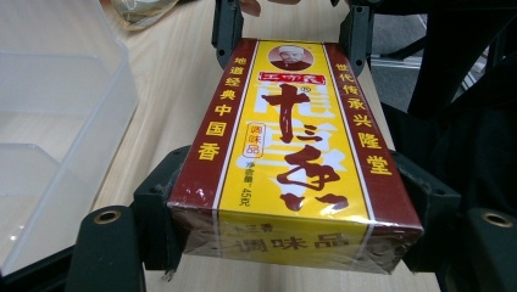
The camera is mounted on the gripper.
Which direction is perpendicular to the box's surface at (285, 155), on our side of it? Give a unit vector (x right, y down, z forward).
x=0.01, y=-0.73, z=-0.68
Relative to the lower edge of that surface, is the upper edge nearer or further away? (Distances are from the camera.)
Further away
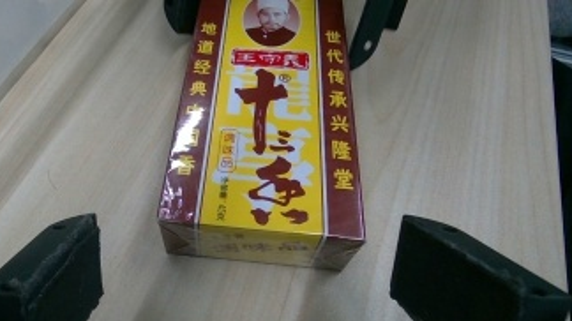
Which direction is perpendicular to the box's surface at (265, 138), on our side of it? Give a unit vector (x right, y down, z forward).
x=0.15, y=-0.57, z=-0.81
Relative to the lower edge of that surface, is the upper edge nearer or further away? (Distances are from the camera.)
Further away
